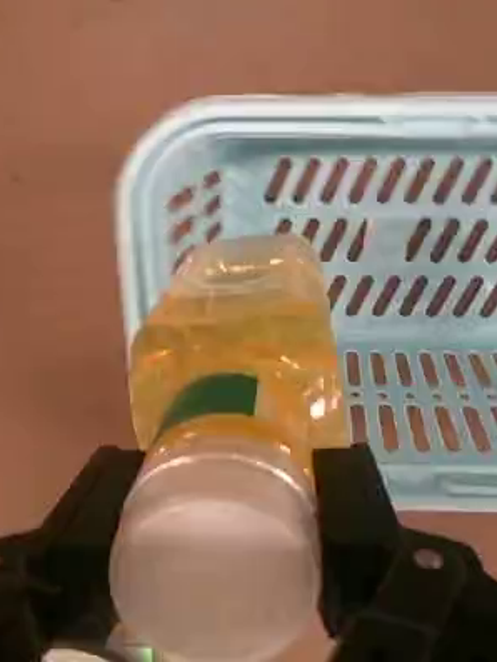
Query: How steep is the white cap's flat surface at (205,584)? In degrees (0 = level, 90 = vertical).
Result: 7°
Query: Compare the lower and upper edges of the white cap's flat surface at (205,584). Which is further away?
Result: lower
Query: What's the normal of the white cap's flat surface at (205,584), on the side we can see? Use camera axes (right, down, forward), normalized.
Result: [-0.05, 0.28, -0.96]
